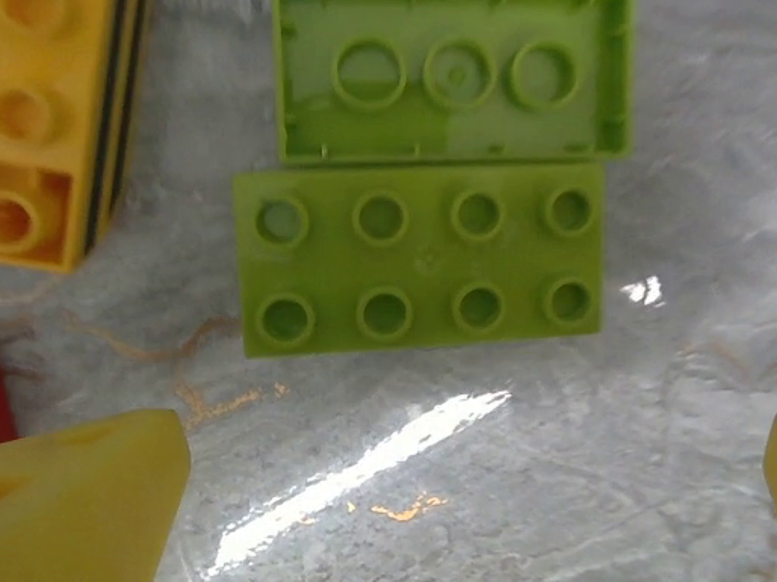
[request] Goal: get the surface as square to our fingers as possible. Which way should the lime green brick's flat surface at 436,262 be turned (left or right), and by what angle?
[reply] Turn it 10° left
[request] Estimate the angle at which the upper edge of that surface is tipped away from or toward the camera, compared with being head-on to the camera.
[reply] 7° toward
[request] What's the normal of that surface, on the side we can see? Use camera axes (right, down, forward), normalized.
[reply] x=0.01, y=0.17, z=-0.98
